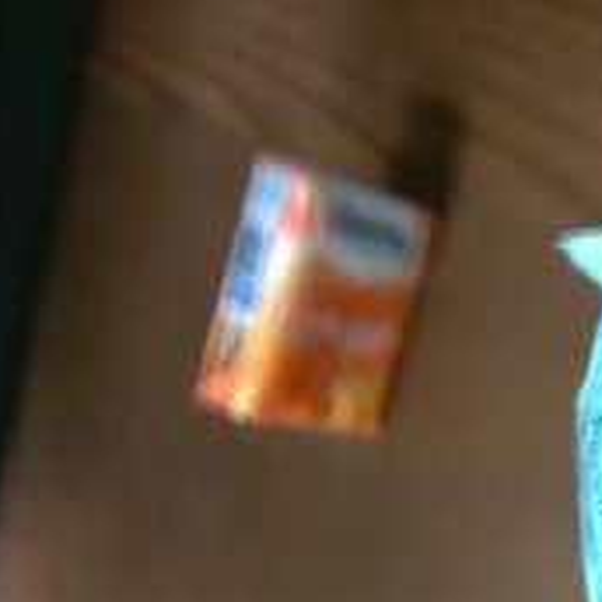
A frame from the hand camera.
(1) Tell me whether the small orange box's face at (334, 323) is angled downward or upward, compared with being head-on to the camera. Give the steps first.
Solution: Normal (right, down, forward): [0.59, 0.26, -0.76]
Result: Down
